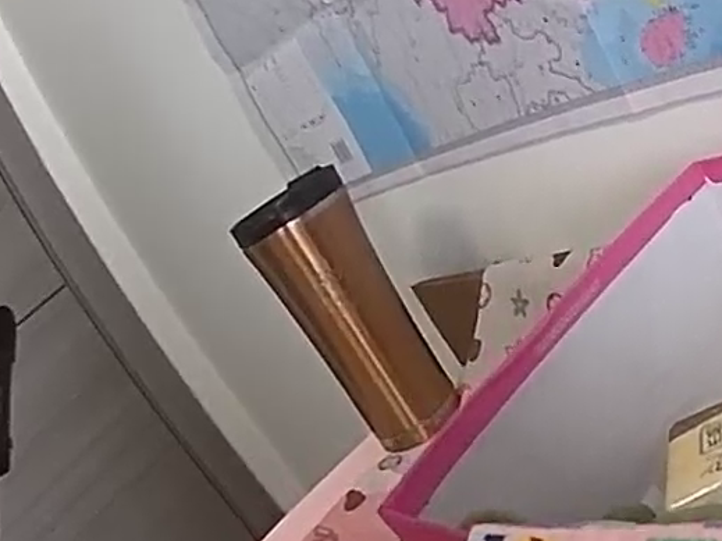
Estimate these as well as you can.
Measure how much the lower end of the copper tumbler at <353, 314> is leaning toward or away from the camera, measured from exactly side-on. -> Away by 14 degrees.
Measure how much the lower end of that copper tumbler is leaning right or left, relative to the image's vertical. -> Right by 32 degrees.
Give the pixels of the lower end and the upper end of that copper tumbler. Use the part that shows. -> <433, 436> and <277, 190>
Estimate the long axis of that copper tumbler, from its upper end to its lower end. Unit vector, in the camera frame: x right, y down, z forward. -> [0.52, 0.83, 0.20]
